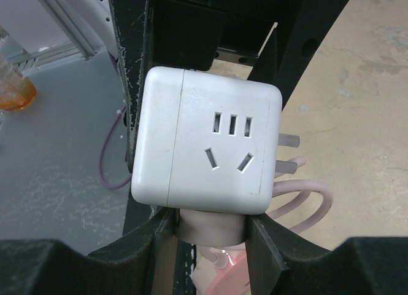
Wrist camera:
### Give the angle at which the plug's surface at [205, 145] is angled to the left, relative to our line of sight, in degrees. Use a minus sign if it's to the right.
-6

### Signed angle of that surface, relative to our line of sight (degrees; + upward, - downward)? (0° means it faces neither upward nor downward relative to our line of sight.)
3

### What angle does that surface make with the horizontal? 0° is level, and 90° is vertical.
40°

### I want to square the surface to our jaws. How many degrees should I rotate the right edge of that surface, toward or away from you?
turn it 8° toward me

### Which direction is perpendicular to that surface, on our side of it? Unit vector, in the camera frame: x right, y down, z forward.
(0.11, -0.05, -0.99)

